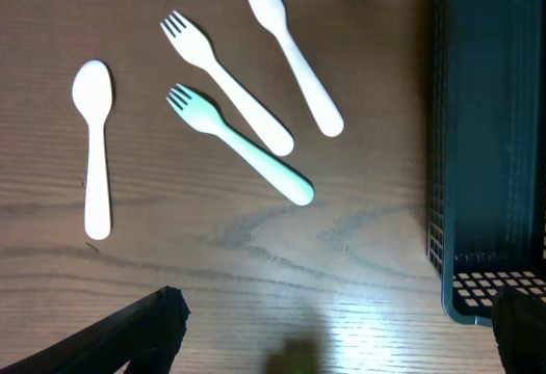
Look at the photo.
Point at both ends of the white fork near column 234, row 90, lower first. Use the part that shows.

column 290, row 152 and column 167, row 17

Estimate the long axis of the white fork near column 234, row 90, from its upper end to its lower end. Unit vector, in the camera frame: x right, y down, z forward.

[0.67, 0.74, -0.03]

